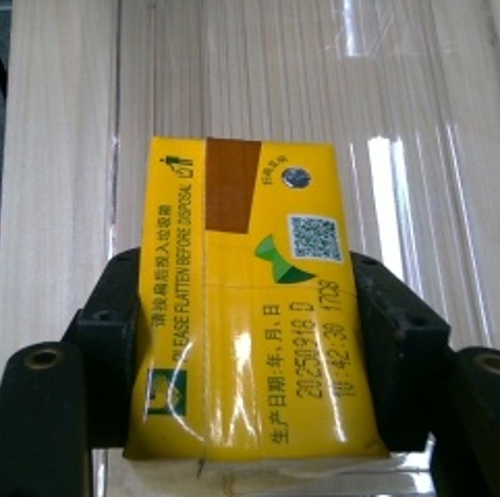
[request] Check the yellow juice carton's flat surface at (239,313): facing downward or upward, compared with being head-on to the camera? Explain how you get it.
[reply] Normal (right, down, forward): x=0.12, y=-0.49, z=-0.86
Result: up
